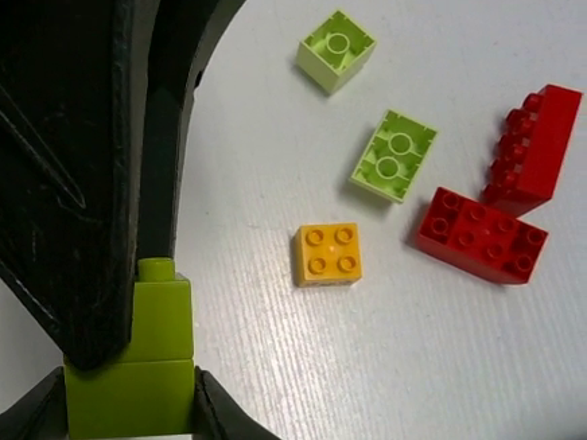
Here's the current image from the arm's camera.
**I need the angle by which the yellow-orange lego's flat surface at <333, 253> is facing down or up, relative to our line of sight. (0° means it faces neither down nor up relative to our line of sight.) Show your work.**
Normal (right, down, forward): x=0.17, y=-0.31, z=-0.94
Result: up by 15 degrees

